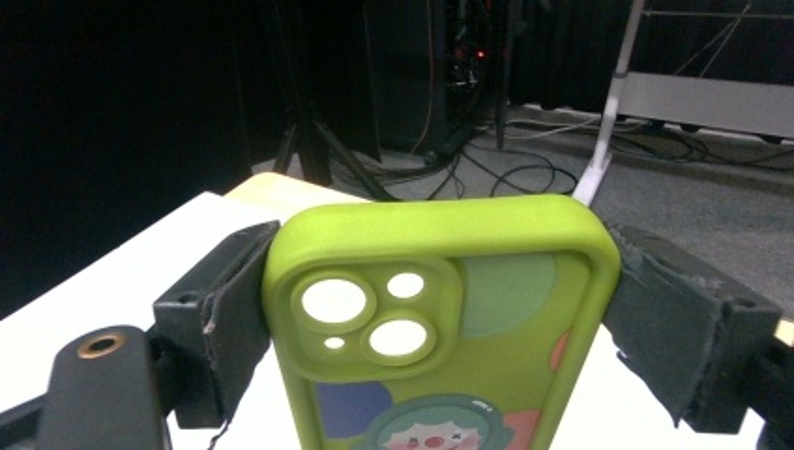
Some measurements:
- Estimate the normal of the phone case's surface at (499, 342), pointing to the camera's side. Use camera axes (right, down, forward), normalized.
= (0.09, 0.49, -0.87)
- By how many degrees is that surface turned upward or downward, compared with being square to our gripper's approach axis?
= 11° downward
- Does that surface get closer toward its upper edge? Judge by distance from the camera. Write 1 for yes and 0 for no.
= 1
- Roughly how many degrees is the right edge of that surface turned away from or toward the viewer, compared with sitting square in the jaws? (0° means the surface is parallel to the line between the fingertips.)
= 5° away from the viewer
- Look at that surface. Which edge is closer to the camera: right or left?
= the left edge
